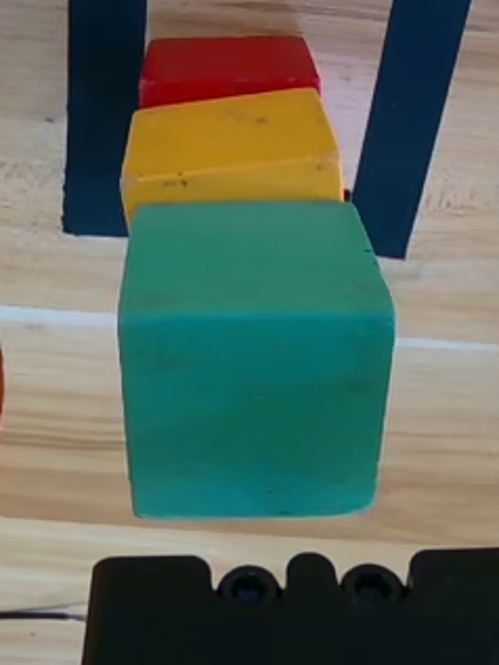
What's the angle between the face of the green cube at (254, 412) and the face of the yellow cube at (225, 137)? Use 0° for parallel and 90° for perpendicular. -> 78 degrees
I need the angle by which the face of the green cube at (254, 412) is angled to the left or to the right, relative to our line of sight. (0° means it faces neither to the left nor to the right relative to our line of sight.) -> 3 degrees to the right
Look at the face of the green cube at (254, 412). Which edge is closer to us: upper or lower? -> the upper edge
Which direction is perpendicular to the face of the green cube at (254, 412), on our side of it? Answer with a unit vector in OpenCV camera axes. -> x=0.05, y=0.46, z=-0.89
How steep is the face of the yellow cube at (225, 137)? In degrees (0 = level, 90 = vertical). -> 84 degrees
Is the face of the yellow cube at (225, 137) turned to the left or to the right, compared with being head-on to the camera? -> to the left
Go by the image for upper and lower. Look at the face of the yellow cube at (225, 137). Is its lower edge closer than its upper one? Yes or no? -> yes
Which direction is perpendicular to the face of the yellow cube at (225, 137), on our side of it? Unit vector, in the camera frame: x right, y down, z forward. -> x=-0.09, y=-0.77, z=-0.63
